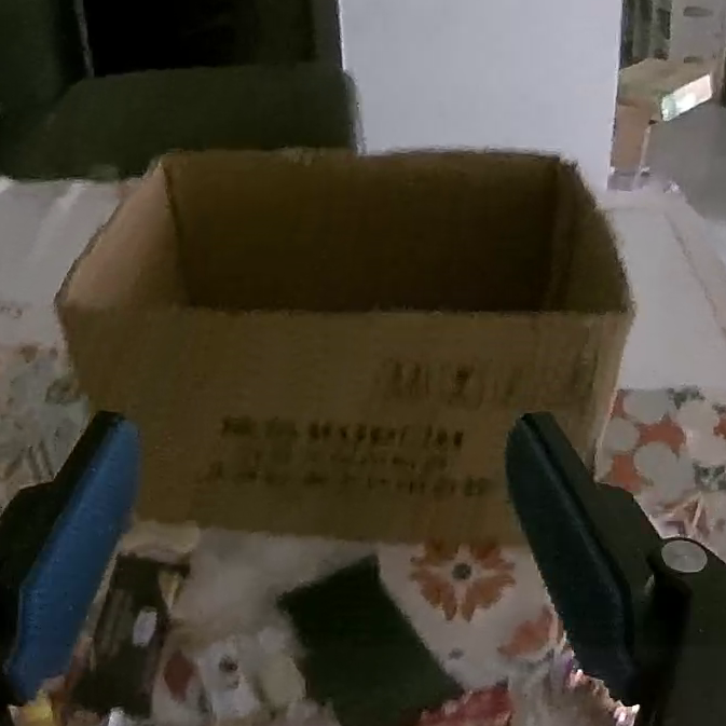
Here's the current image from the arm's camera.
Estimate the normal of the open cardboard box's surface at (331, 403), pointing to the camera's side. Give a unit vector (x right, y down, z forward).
(-0.10, 0.68, -0.73)
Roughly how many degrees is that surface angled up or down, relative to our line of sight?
Down by 47 deg.
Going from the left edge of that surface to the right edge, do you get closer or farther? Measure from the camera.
Closer.
